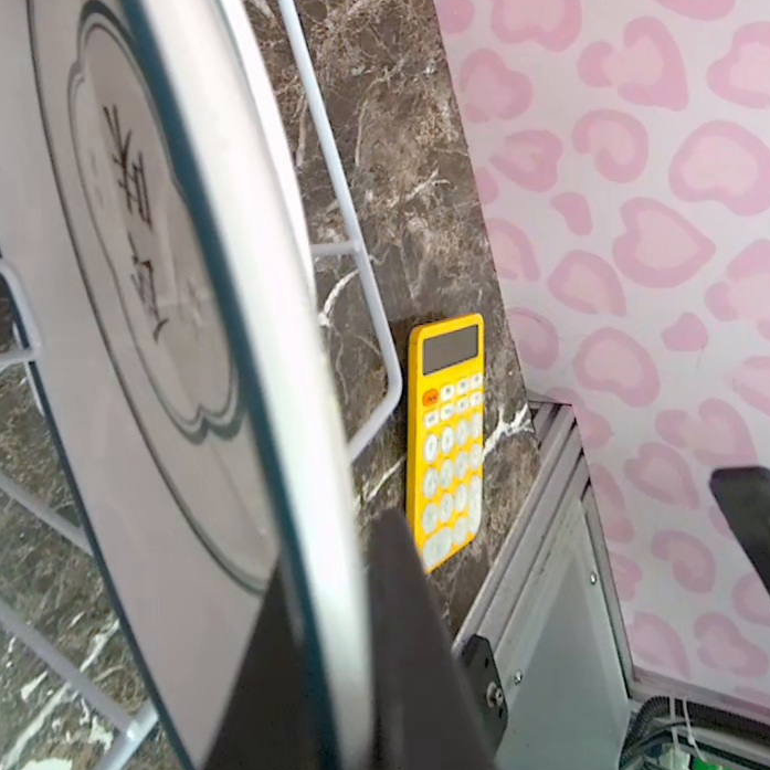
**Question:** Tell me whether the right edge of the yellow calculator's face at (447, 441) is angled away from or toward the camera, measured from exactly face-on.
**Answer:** away

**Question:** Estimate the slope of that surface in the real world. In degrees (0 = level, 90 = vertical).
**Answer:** 3 degrees

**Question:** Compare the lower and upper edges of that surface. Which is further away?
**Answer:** lower

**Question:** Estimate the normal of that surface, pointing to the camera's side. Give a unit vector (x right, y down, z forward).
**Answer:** (0.82, 0.14, -0.56)

